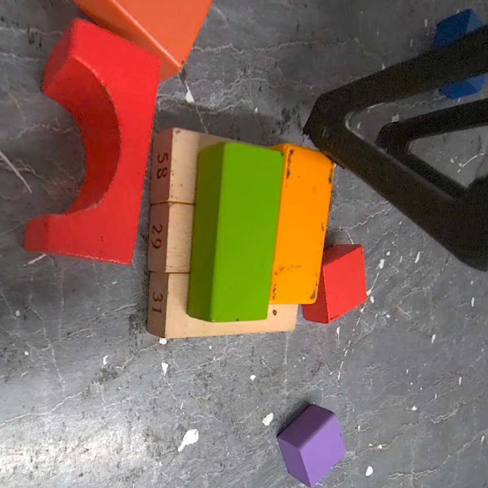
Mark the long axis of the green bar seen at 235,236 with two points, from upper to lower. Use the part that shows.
245,142 and 226,323

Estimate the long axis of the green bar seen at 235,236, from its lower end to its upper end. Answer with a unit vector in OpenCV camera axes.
x=0.08, y=-1.00, z=0.04

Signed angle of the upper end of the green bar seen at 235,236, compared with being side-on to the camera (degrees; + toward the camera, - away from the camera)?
-3

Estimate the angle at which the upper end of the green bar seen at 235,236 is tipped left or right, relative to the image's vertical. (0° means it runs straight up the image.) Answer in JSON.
{"direction": "right", "degrees": 6}

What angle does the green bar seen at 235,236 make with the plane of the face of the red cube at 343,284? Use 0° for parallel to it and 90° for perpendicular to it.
1°.

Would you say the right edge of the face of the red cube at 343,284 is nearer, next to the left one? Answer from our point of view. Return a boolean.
False

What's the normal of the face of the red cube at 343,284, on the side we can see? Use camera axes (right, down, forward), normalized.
x=0.69, y=0.00, z=-0.73

